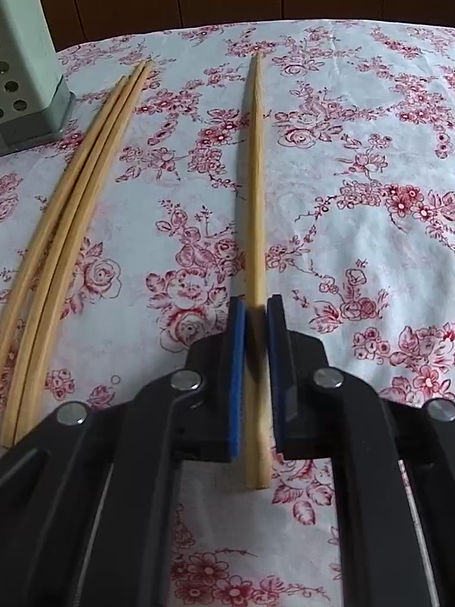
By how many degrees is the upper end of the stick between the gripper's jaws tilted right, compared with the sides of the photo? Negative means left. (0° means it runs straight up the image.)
0
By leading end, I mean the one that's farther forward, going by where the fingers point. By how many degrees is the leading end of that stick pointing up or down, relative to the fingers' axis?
36° up.
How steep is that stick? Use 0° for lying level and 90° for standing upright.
0°.
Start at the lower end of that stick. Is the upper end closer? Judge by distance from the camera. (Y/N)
N
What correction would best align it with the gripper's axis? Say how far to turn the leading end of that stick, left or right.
0°.
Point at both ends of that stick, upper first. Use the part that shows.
[257, 53] and [256, 489]
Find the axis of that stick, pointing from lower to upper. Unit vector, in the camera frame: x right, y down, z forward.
[0.04, -0.90, 0.44]
